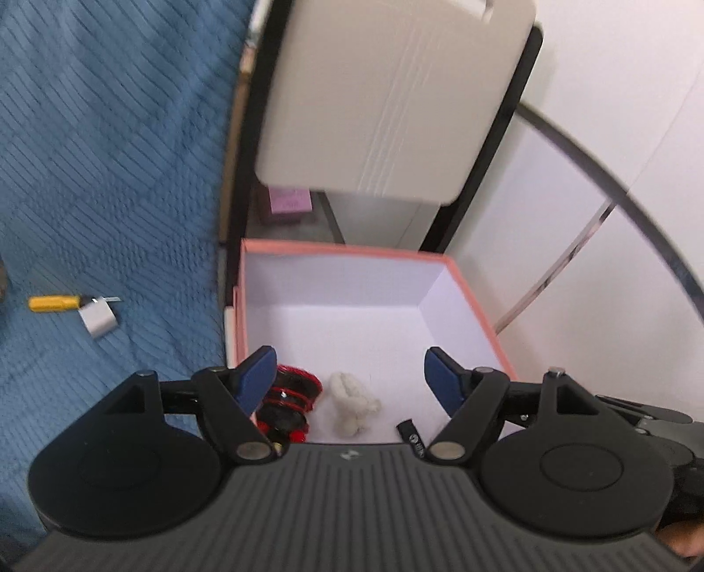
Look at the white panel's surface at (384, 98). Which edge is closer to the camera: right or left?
The left edge.
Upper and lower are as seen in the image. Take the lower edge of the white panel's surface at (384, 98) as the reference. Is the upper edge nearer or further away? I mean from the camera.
Nearer.
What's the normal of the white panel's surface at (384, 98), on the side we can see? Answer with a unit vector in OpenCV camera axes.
(0.35, 0.70, -0.63)
